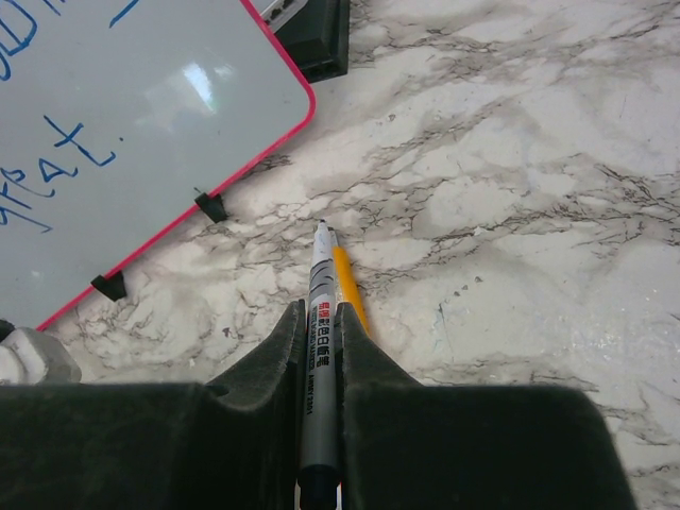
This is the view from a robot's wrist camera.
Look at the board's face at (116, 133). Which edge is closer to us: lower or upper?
The upper edge.
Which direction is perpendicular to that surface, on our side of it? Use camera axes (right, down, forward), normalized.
(0.24, 0.61, -0.75)
